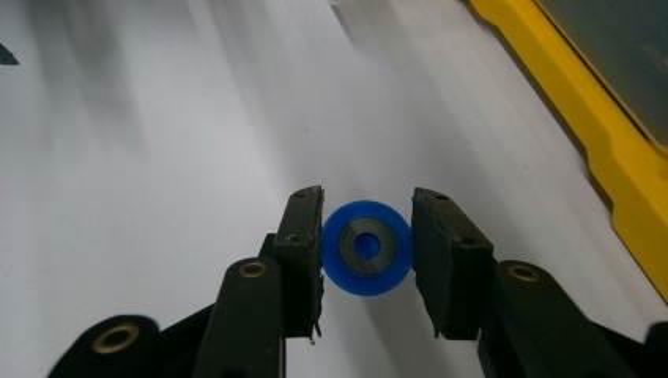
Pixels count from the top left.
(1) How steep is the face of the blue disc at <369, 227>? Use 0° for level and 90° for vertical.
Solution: 6 degrees.
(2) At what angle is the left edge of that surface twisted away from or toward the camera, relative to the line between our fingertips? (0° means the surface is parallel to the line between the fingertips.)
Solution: 1 degree away.
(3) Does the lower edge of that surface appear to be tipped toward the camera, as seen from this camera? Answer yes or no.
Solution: Yes.
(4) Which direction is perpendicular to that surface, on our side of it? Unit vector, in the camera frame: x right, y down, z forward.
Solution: (-0.01, -0.25, -0.97)
